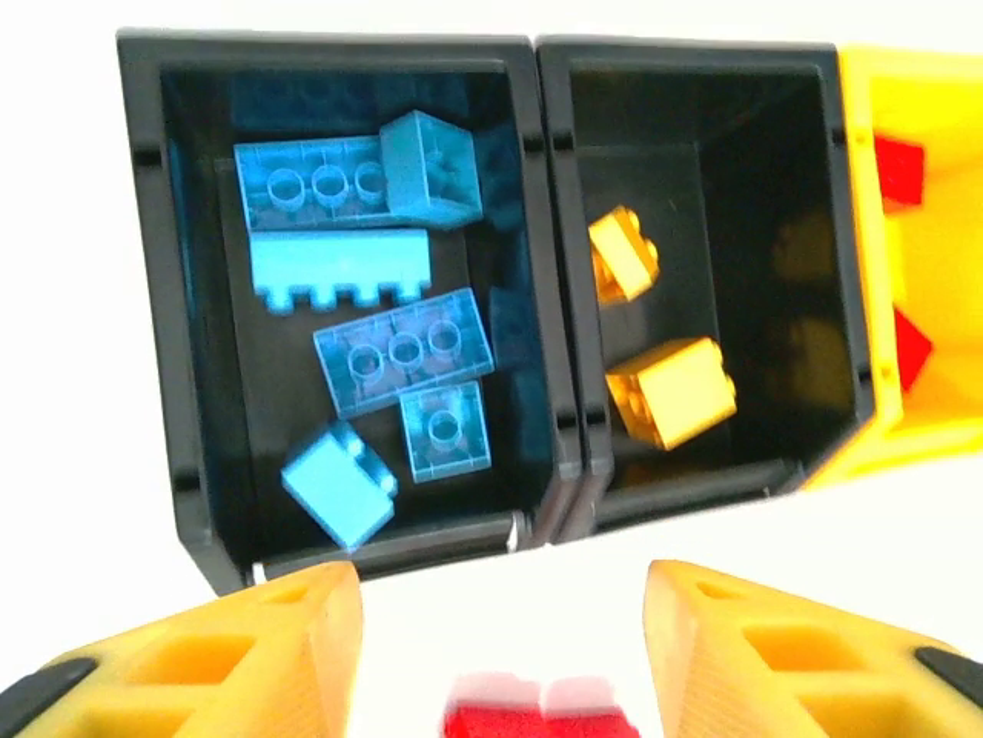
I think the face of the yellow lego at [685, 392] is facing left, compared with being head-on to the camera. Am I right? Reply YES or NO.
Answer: NO
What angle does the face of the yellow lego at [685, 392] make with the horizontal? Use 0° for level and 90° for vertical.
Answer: 2°.
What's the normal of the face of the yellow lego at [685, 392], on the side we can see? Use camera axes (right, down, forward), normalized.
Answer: (0.25, -0.03, -0.97)
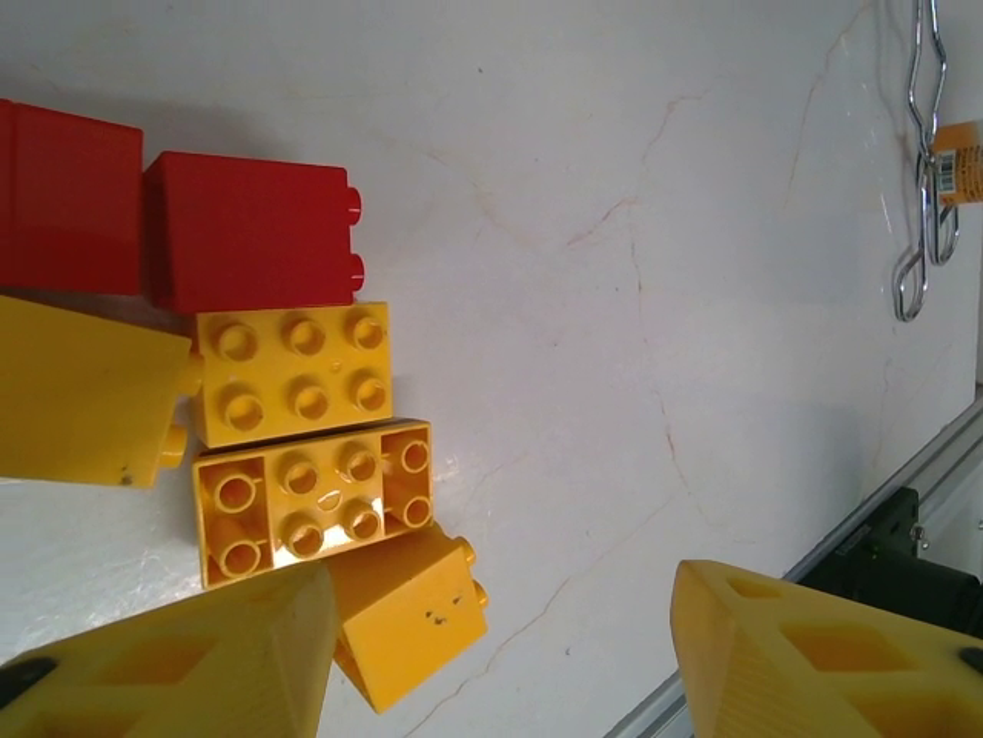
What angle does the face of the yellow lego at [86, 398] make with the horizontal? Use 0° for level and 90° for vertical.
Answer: 0°.
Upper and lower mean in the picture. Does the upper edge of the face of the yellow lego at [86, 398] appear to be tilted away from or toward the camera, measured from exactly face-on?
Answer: Toward the camera.
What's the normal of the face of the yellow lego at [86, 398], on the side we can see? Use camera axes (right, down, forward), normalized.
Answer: (0.60, 0.11, -0.80)
